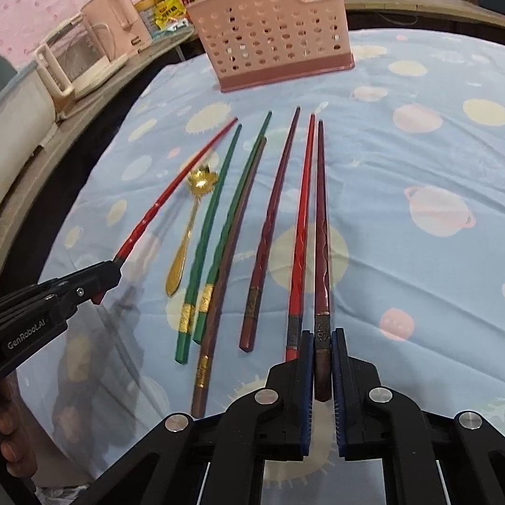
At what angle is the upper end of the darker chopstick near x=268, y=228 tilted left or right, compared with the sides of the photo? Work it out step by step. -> Ends: upper x=299, y=106; lower x=245, y=351
Result: 12° right.
